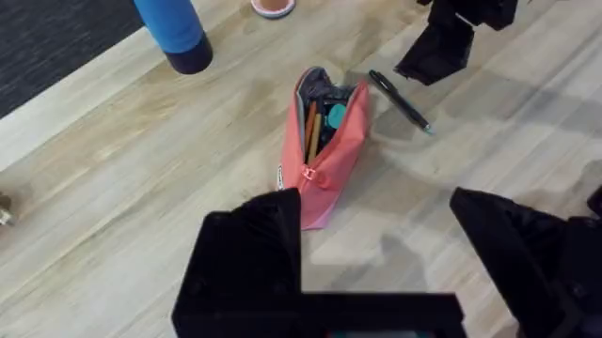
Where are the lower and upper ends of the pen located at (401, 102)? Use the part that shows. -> (432, 134) and (370, 70)
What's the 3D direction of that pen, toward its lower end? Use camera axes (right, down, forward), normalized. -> (0.60, 0.75, -0.28)
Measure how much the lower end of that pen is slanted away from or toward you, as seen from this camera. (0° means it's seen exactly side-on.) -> Toward by 14°.
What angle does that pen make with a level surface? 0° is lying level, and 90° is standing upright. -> 0°.
